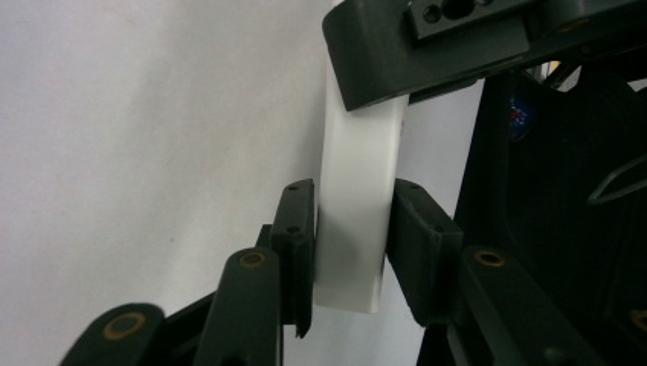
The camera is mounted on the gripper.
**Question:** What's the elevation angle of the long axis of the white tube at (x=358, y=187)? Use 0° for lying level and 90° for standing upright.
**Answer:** 17°

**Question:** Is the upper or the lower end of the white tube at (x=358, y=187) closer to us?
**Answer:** the upper end

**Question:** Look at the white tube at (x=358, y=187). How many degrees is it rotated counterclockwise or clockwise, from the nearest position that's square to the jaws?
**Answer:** clockwise by 7°

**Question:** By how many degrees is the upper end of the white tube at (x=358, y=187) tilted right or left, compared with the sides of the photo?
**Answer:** right by 8°

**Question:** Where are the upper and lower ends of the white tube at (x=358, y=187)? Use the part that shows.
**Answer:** (x=376, y=66) and (x=340, y=308)

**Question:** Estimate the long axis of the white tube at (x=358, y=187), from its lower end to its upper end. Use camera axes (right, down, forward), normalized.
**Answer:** x=0.12, y=-0.96, z=-0.25

